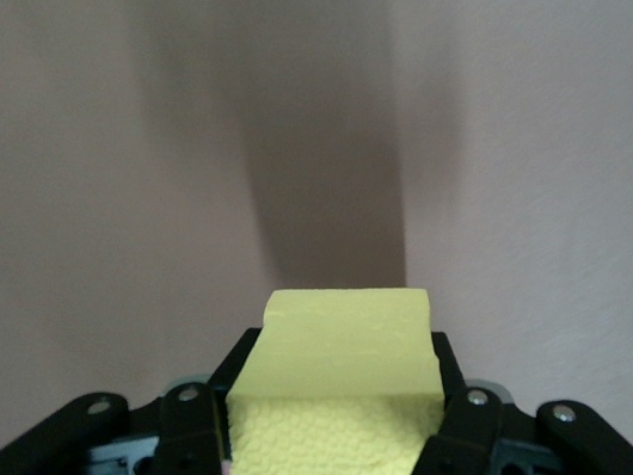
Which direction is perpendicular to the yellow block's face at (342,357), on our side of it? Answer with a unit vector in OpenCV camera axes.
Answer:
x=-0.04, y=-0.96, z=-0.29
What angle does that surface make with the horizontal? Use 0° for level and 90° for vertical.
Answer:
89 degrees
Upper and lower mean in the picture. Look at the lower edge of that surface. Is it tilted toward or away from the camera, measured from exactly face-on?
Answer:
Toward
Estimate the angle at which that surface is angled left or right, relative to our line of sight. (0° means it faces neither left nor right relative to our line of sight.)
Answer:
4 degrees left
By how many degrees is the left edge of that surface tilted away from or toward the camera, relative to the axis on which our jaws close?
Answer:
1 degree toward
